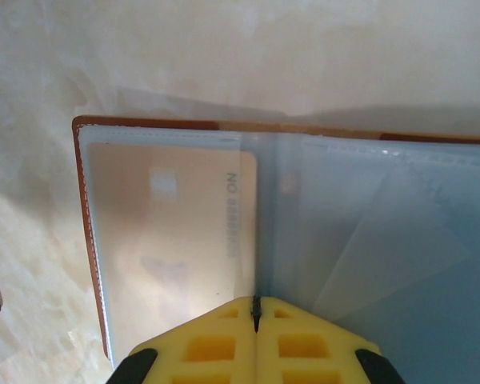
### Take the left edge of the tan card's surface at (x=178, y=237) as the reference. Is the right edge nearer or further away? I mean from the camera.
nearer

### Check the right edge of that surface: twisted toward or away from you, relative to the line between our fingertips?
toward me

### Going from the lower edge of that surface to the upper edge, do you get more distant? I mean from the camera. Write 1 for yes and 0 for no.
0

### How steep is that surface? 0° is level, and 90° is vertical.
7°

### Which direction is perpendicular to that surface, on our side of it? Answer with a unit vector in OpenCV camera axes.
x=-0.37, y=0.23, z=-0.90

